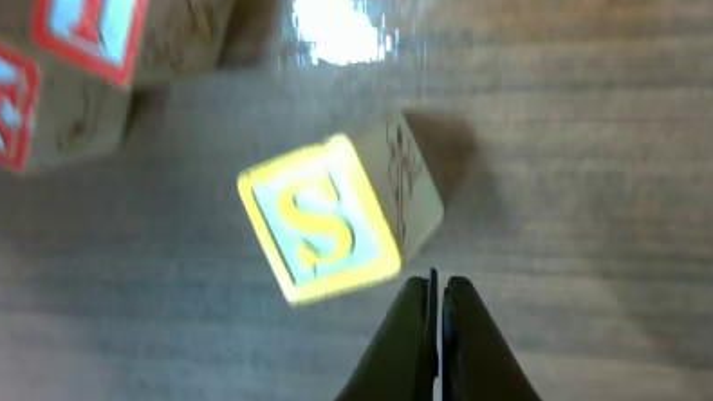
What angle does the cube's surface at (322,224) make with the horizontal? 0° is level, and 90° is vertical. 5 deg
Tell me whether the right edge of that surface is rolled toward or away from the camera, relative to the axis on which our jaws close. toward the camera
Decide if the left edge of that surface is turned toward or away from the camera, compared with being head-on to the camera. away from the camera
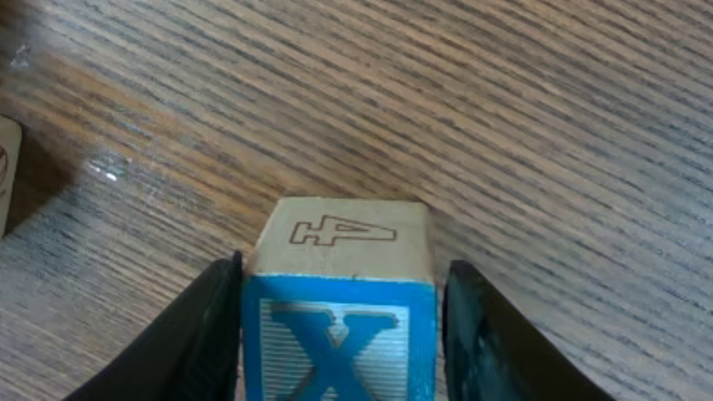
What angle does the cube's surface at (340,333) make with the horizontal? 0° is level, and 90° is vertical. 4 deg
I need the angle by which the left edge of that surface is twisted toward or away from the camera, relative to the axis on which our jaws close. away from the camera by 4 deg
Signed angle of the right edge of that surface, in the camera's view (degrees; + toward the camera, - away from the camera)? 5
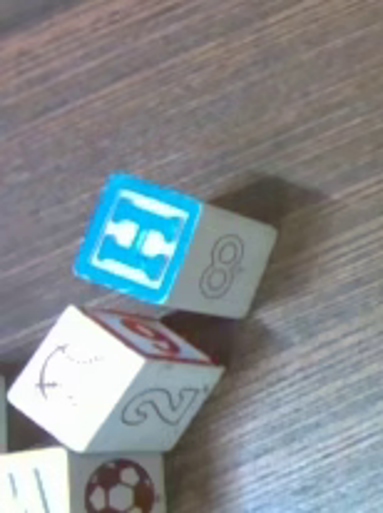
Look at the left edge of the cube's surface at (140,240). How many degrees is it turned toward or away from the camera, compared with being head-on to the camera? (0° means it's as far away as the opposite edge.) away from the camera by 43 deg
